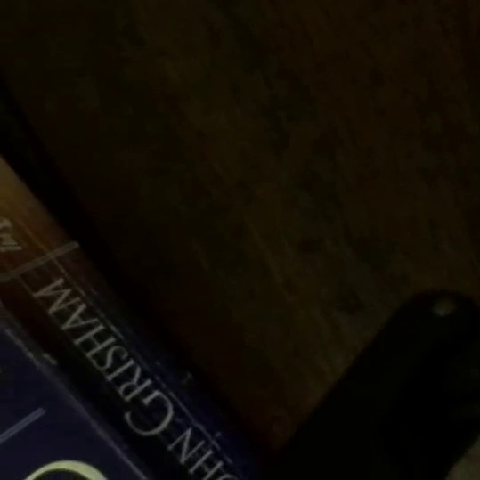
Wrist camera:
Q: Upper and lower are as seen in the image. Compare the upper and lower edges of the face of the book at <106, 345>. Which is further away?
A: Upper
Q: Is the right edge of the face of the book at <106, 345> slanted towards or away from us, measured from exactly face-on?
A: Away
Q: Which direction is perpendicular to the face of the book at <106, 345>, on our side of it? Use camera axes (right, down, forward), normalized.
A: [0.56, -0.44, -0.70]
